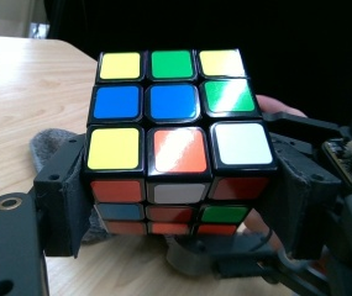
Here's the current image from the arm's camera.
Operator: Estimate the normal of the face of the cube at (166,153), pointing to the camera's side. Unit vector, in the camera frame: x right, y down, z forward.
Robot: (0.04, -0.47, -0.88)
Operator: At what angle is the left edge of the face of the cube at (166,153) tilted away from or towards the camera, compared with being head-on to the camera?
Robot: 0 degrees.
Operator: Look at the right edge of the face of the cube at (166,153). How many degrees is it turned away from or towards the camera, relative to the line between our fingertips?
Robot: 4 degrees towards.
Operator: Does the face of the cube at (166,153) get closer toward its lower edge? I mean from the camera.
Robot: Yes.
